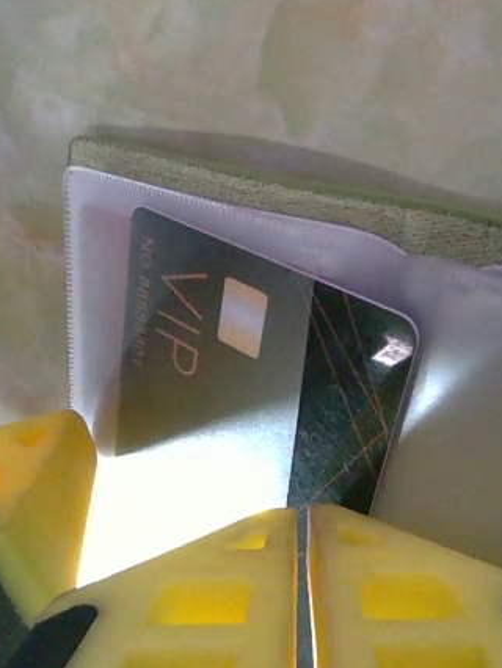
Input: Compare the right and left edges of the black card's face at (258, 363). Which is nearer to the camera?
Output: Right.
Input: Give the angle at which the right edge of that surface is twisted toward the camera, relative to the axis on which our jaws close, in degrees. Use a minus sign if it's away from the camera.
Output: 36
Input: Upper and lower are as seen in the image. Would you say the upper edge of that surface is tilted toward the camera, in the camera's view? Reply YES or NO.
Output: YES
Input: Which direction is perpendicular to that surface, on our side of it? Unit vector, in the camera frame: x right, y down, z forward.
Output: x=-0.64, y=0.27, z=-0.72
